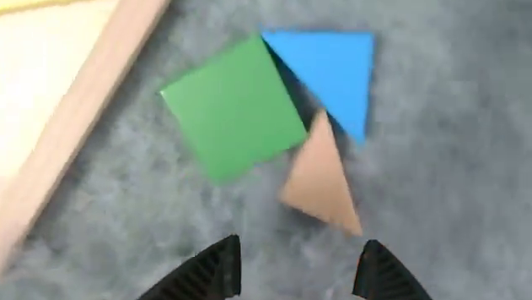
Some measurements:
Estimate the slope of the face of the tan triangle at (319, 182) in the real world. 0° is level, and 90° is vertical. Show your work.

Normal (right, down, forward): x=0.14, y=0.25, z=-0.96
Up: x=0.12, y=0.28, z=-0.95
Result: 2°

